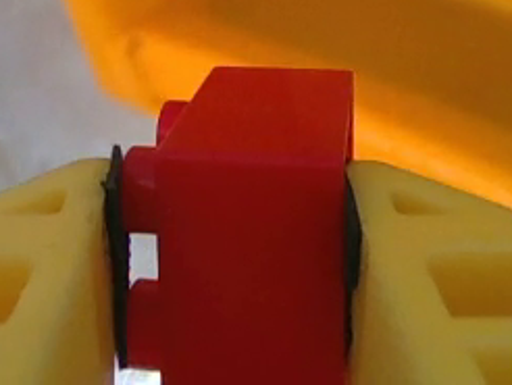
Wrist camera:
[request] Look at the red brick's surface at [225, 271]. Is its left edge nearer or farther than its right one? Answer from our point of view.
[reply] Farther
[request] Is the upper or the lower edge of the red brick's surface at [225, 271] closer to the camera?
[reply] Upper
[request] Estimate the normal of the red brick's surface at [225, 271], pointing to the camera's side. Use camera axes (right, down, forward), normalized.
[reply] x=-0.13, y=0.42, z=-0.90
